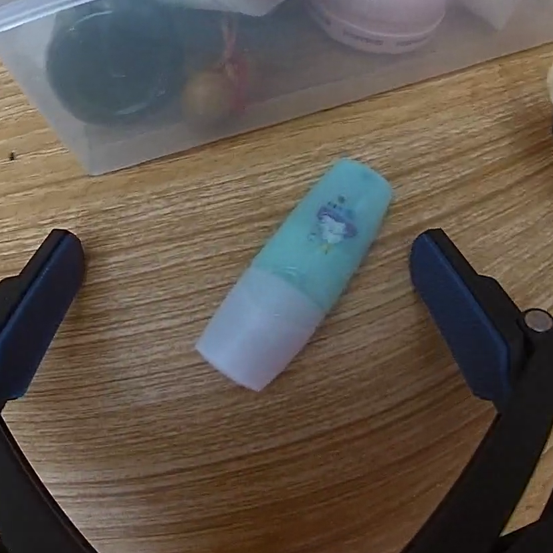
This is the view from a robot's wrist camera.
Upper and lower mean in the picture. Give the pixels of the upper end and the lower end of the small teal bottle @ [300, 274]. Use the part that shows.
[369, 167] and [224, 374]

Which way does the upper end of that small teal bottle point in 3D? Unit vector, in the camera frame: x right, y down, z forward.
[0.57, -0.80, 0.21]

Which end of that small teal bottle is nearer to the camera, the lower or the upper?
lower

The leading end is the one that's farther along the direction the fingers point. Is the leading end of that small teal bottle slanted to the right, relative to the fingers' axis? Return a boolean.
true

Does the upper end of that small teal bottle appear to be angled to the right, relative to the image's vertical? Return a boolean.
true

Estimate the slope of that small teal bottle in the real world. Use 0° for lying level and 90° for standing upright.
1°

